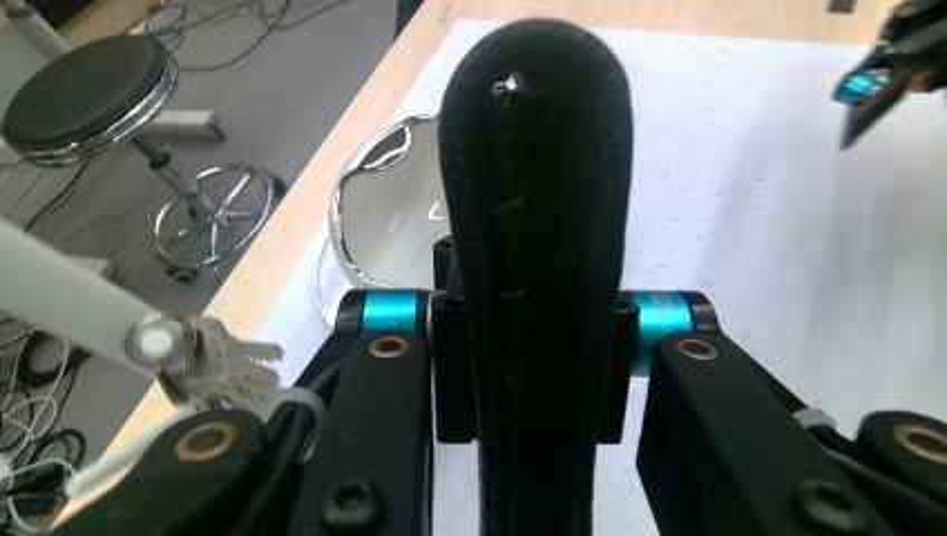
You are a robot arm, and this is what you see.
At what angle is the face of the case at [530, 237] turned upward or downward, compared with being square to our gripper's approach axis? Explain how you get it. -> Normal (right, down, forward): x=-0.06, y=0.35, z=-0.93
Fingers: x=0.00, y=-0.30, z=0.95
Result: 3° downward
